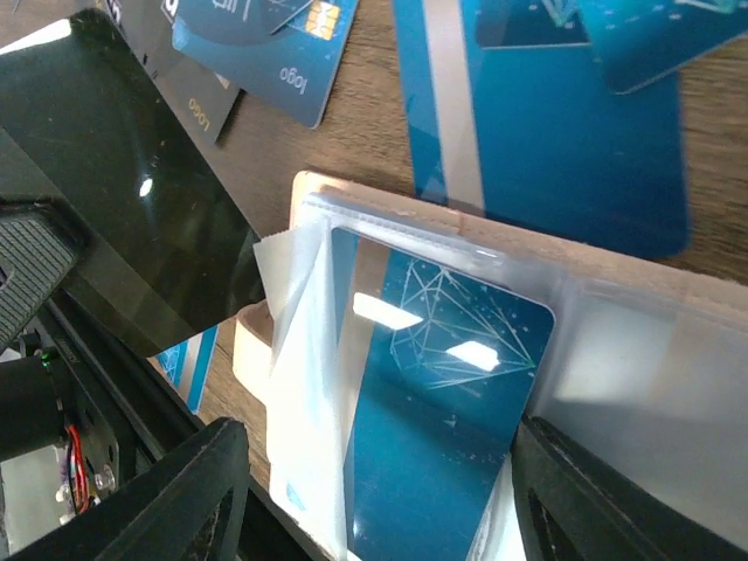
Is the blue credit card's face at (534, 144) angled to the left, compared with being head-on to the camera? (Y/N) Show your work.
Normal (right, down, forward): [-0.66, 0.15, -0.74]
Result: Y
